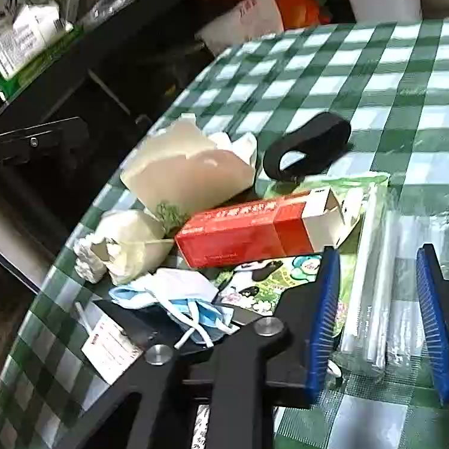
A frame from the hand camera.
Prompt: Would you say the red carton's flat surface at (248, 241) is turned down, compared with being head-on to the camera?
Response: Yes

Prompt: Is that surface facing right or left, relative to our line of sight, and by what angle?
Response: Left by 24 degrees

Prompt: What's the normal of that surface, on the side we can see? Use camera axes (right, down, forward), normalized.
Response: (-0.41, 0.47, -0.79)

